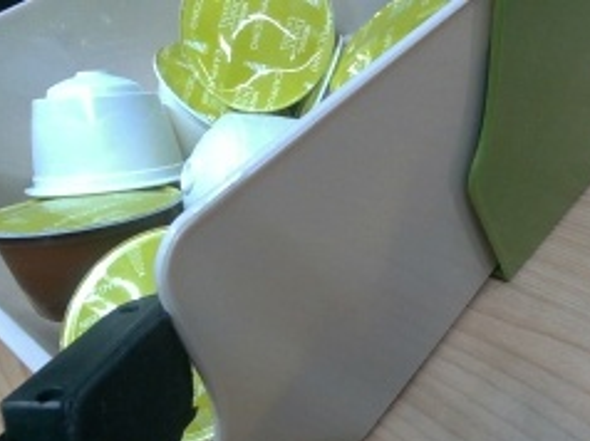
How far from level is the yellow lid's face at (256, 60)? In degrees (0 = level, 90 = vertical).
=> 44°
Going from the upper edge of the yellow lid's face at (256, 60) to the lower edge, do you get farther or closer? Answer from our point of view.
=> Closer
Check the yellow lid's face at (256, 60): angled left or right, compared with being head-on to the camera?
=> Left
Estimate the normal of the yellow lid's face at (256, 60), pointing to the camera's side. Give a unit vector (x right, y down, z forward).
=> x=-0.25, y=-0.09, z=-0.96
